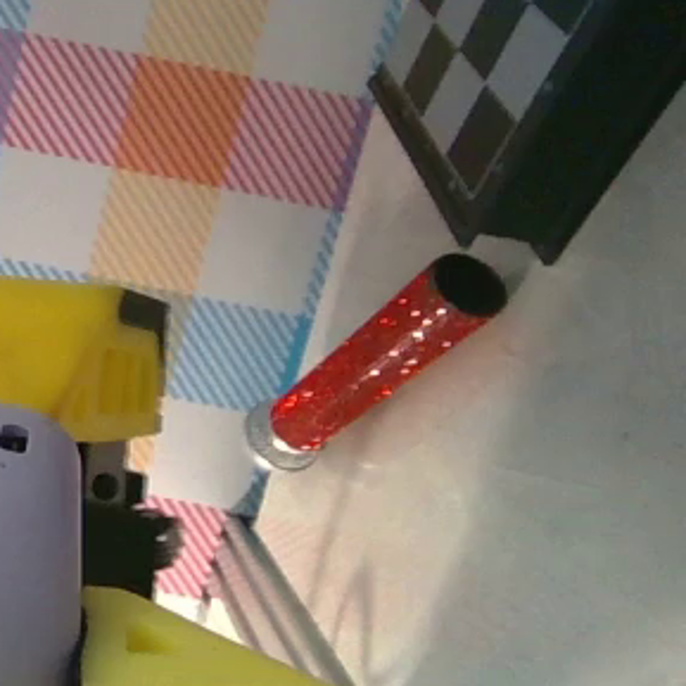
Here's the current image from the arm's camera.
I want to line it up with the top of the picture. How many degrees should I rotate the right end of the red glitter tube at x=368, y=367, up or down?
turn it down by 39 degrees
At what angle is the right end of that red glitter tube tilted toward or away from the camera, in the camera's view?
toward by 50 degrees
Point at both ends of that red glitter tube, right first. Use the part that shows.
x=492, y=268 and x=255, y=459
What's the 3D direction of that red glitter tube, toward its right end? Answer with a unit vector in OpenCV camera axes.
(0.47, -0.46, -0.76)
